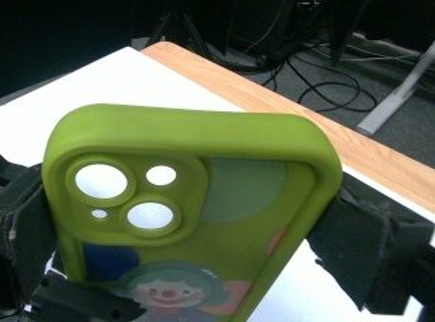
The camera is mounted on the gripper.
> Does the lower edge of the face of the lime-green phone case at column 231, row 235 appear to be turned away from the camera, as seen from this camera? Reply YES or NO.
YES
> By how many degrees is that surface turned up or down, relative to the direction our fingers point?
20 degrees down
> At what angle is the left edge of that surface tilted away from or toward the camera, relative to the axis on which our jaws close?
0 degrees
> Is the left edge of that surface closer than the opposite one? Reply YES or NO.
YES
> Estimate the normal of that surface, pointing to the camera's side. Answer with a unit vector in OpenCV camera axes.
[0.18, 0.61, -0.77]
